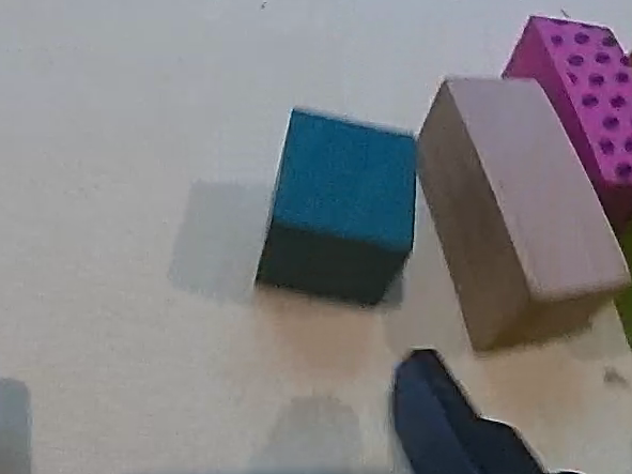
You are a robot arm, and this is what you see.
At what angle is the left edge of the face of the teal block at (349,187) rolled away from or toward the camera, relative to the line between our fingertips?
toward by 1°
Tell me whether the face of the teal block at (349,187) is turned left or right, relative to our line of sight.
right
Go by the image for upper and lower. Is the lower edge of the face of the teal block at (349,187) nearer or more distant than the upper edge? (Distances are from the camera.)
nearer
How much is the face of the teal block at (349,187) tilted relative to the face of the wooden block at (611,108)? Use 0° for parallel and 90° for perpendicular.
2°
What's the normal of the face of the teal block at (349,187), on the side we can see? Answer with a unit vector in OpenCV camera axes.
x=0.19, y=-0.49, z=-0.85
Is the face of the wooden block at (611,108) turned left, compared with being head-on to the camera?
no
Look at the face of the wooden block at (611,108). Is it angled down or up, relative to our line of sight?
up
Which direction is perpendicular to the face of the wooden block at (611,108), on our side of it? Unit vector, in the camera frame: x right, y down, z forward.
x=0.19, y=-0.51, z=-0.84
